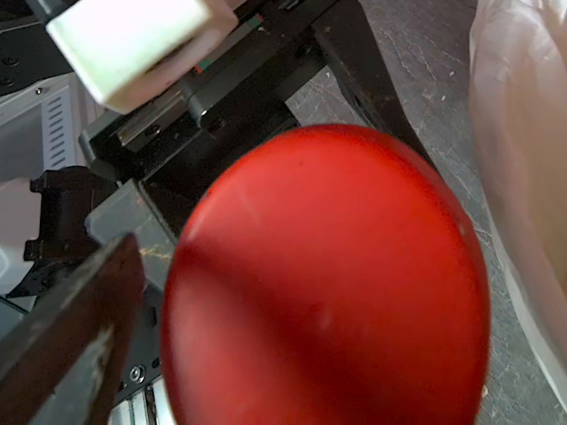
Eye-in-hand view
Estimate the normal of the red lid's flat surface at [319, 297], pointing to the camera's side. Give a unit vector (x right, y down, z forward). (-0.17, 0.09, -0.98)
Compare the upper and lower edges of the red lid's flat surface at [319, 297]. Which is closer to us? Upper
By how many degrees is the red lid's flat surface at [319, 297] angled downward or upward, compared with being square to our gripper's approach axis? Up by 44 degrees
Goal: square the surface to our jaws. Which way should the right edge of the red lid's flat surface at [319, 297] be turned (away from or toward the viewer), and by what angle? Turn it away from the viewer by 1 degree
